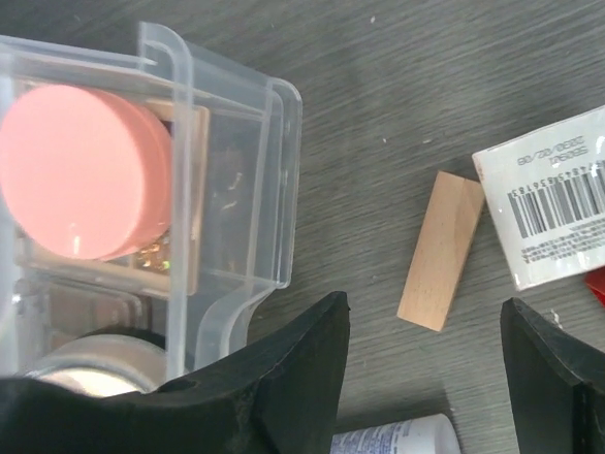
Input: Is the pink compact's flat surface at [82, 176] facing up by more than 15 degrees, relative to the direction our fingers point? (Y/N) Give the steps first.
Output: Normal (right, down, forward): [-0.42, 0.13, -0.90]
Fingers: [0.18, -0.73, 0.66]
Result: Y
